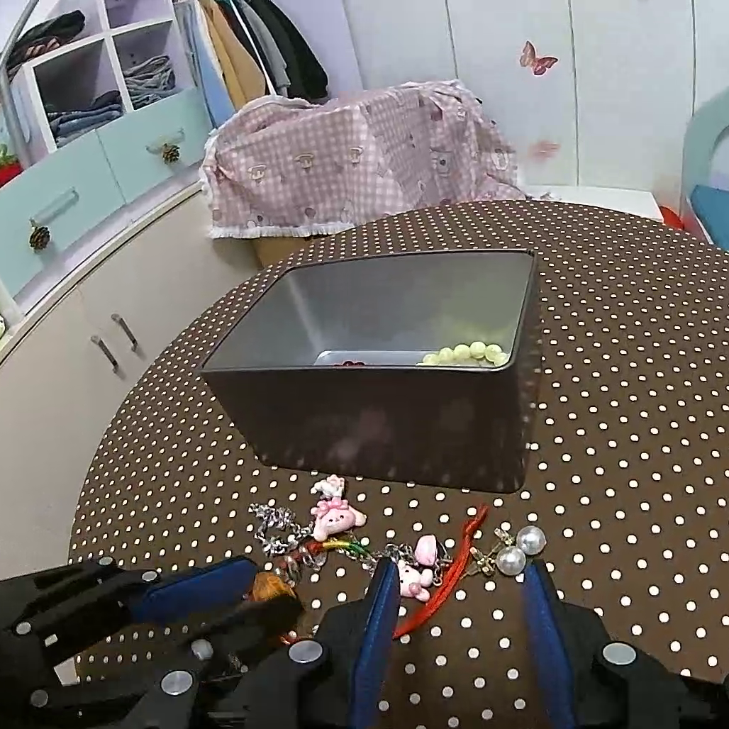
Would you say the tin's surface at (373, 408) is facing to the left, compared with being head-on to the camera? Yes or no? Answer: Yes.
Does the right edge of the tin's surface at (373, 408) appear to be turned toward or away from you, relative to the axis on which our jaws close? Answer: Toward.
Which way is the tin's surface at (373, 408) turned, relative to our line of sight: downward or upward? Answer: Down.
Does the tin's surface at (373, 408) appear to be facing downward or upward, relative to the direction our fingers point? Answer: Down.
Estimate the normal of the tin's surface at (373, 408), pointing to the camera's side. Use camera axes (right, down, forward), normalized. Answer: [-0.36, 0.64, -0.68]
